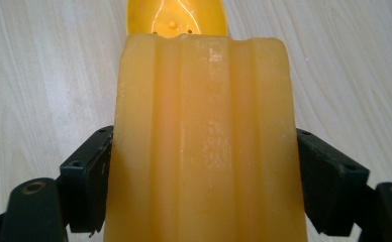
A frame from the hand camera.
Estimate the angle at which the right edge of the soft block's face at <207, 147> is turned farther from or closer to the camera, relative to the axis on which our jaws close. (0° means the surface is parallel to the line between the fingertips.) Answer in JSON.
{"direction": "none", "degrees": 0}
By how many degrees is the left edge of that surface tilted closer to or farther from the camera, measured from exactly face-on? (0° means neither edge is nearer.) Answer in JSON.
{"direction": "closer", "degrees": 8}
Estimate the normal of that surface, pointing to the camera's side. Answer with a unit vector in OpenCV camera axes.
x=0.09, y=-0.19, z=-0.98
